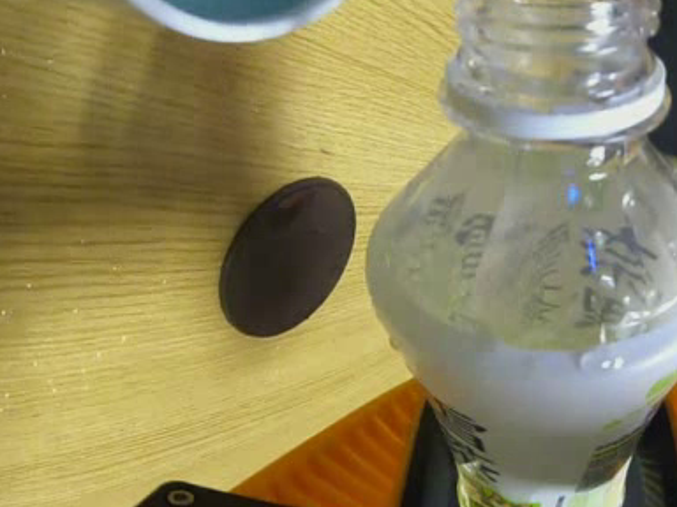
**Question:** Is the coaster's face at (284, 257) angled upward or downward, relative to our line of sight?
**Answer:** Down

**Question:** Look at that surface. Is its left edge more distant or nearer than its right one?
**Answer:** Nearer

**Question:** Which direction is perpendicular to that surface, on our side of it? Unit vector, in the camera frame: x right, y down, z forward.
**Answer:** x=0.78, y=0.42, z=-0.47

